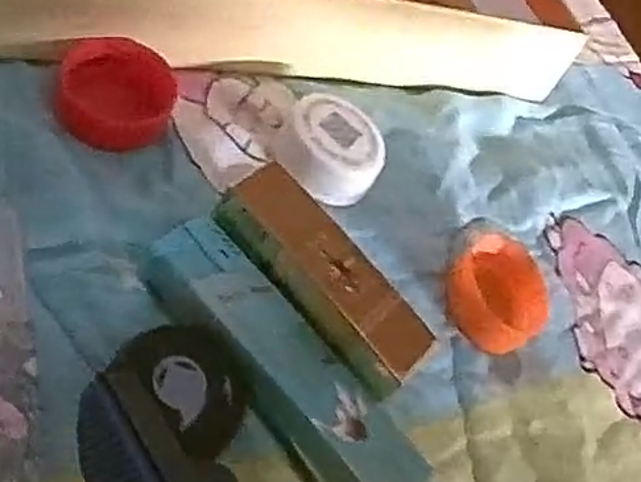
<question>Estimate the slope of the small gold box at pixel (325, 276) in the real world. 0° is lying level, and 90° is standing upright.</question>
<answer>2 degrees.</answer>
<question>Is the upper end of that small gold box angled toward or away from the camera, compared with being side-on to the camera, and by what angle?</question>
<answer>6 degrees away.</answer>
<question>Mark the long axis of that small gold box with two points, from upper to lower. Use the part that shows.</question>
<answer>(237, 182) and (410, 372)</answer>
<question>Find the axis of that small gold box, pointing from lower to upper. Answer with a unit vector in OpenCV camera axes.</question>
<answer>x=-0.70, y=-0.70, z=0.13</answer>
